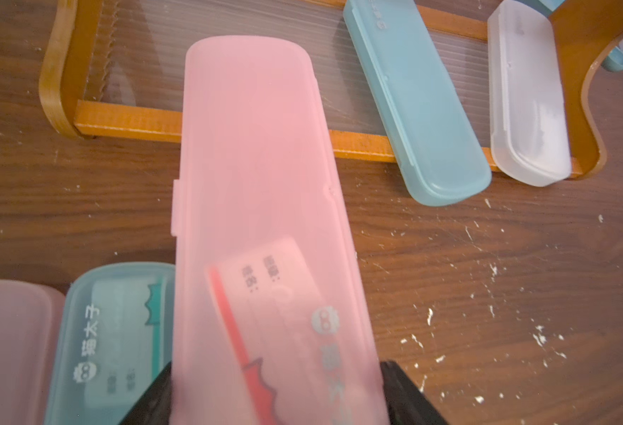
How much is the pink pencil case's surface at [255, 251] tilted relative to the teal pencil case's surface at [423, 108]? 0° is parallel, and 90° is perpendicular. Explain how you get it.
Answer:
Normal (right, down, forward): x=0.20, y=-0.42, z=-0.88
Other normal: x=0.25, y=-0.34, z=-0.91
Result: 6 degrees
